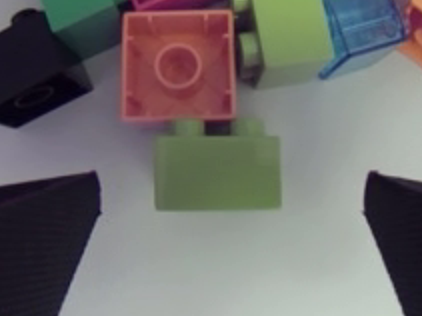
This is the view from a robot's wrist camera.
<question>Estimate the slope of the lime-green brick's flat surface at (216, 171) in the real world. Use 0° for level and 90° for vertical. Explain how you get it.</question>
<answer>Normal (right, down, forward): (0.00, -0.01, -1.00)
Up: (0.00, -0.03, -1.00)
Result: 1 degree</answer>
